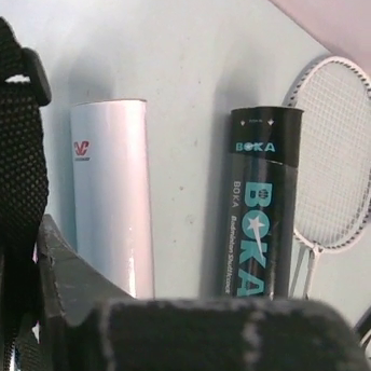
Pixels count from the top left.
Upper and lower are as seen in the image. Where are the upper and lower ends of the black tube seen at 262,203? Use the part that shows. 267,107 and 256,300
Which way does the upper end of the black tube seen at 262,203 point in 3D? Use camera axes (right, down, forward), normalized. (0.06, -1.00, 0.02)
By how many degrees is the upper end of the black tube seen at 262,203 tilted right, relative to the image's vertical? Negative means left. 3
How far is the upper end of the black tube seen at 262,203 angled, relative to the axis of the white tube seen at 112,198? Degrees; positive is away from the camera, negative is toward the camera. 7
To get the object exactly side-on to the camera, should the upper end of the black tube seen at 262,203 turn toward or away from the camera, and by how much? 0 degrees
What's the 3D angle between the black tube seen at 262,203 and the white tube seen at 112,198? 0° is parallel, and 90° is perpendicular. 9 degrees
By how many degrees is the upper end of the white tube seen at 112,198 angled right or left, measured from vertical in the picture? left by 4 degrees
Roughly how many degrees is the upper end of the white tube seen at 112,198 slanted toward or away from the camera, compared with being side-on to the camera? toward the camera by 6 degrees
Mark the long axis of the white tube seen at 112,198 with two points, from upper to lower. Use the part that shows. 105,101 and 118,299
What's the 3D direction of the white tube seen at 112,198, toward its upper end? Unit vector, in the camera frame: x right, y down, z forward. (-0.06, -1.00, -0.08)
